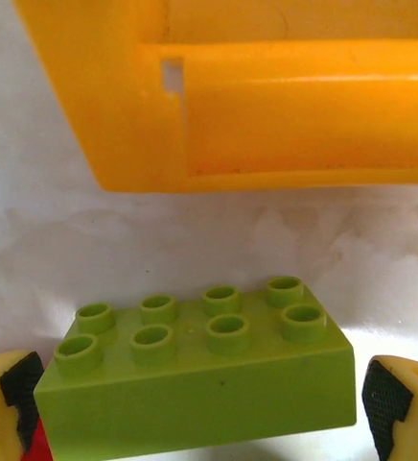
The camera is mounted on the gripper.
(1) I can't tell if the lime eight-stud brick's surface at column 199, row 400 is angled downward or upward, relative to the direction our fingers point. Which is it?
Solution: Up.
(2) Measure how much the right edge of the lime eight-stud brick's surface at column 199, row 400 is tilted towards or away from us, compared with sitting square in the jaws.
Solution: Away by 2°.
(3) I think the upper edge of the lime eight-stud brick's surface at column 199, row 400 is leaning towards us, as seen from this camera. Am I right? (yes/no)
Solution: Yes.
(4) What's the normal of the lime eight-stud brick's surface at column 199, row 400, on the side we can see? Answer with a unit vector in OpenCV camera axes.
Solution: (0.05, 0.20, -0.98)
